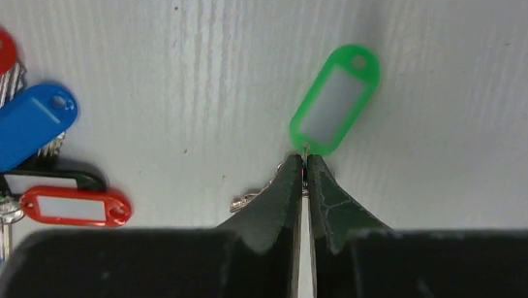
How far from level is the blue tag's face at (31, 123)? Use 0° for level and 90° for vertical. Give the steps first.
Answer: Normal (right, down, forward): x=0.02, y=0.32, z=-0.95
Up: x=-0.17, y=0.47, z=-0.87
Result: 15°
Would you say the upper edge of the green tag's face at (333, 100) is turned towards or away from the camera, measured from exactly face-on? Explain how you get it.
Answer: Normal (right, down, forward): x=-0.19, y=0.47, z=-0.86
Result: towards the camera
